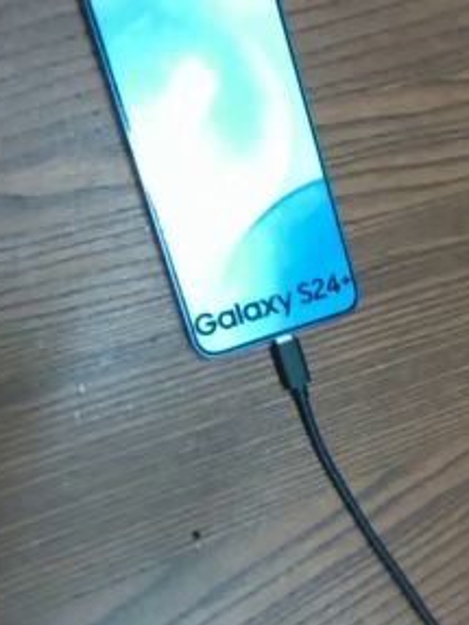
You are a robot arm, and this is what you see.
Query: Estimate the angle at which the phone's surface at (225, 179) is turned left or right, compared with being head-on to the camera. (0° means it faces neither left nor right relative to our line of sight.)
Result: 14 deg right
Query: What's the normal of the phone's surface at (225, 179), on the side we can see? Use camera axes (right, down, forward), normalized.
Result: [0.24, -0.02, -0.97]
